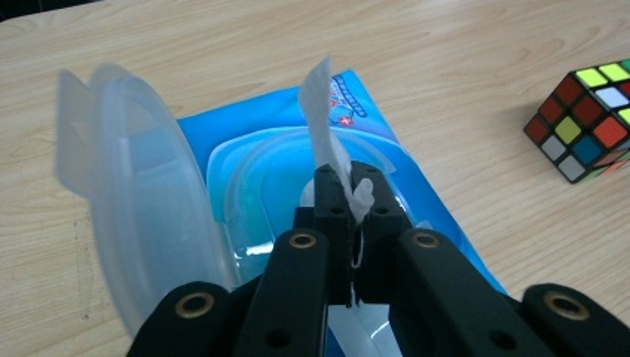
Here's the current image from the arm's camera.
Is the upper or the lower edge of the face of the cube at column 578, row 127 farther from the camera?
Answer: the lower edge
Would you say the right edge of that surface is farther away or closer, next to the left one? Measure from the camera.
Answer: closer
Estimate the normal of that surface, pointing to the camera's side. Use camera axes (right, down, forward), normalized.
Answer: (-0.95, 0.24, -0.18)
